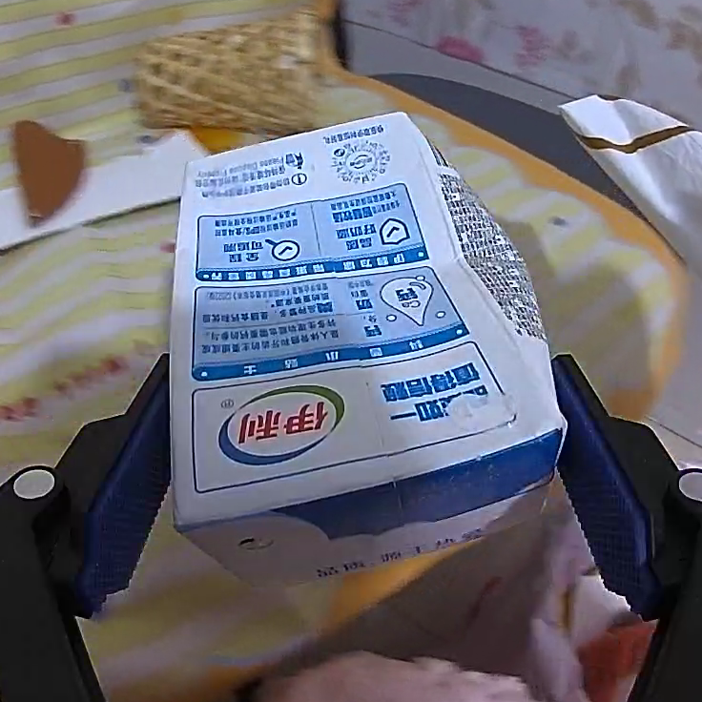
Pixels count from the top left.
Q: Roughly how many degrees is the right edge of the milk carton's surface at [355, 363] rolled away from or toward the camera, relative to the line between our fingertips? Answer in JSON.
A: {"direction": "toward", "degrees": 4}
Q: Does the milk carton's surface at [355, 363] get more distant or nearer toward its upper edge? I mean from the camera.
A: more distant
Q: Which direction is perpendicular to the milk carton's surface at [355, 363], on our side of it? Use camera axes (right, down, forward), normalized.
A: (-0.07, -0.65, -0.76)
